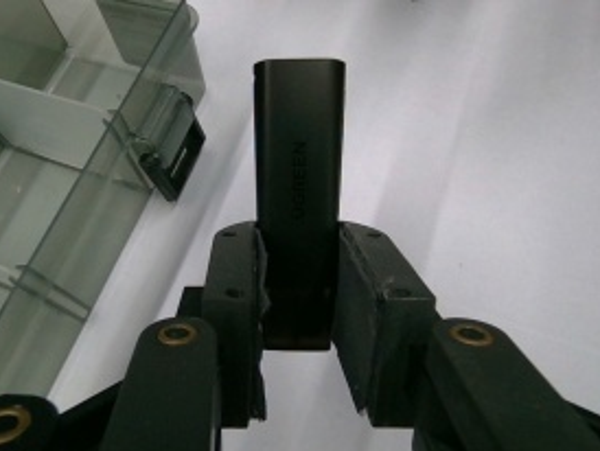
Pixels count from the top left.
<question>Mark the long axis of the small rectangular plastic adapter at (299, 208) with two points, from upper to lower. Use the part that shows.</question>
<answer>(297, 59) and (301, 349)</answer>
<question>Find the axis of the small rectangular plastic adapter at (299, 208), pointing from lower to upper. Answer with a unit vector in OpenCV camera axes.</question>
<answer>[-0.01, -0.99, -0.17]</answer>
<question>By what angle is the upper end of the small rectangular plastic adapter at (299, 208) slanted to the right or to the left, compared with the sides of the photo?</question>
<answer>To the left by 1°</answer>
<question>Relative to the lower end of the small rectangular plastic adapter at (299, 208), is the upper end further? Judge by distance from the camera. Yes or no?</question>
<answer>No</answer>
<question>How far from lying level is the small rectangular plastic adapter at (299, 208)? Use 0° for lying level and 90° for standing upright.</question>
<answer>35°</answer>
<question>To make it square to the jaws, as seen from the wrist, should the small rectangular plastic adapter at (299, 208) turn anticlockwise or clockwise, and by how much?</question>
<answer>Turn it clockwise by 2°</answer>
